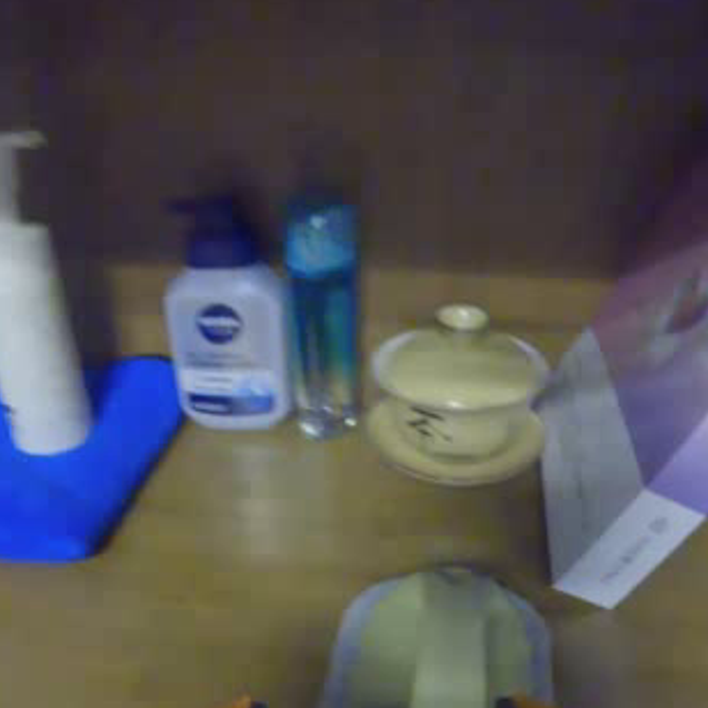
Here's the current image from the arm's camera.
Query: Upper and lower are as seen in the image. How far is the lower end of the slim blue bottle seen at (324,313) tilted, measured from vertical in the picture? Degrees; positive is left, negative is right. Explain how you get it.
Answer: Ends: lower (331,437); upper (319,189)
Result: -3
